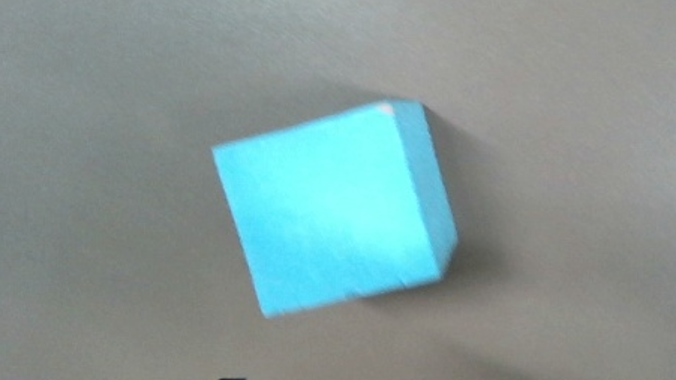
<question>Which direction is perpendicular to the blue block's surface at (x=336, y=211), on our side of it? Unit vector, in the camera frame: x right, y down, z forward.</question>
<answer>(-0.29, 0.13, -0.95)</answer>
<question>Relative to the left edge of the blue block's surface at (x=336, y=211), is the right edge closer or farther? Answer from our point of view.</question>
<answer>closer</answer>
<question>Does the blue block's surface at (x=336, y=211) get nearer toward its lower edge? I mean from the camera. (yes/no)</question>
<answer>no</answer>
